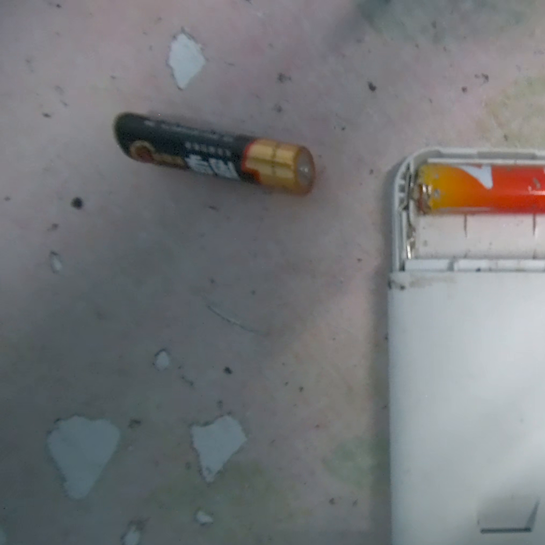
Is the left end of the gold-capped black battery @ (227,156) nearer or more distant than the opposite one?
more distant

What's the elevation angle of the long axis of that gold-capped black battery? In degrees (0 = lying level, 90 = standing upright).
0°

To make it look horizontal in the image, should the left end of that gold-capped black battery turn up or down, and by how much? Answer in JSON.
{"turn": "down", "degrees": 12}

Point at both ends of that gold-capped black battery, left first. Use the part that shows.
(113,131) and (314,174)

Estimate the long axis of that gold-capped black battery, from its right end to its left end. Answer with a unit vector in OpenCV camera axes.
(-0.83, -0.15, 0.53)

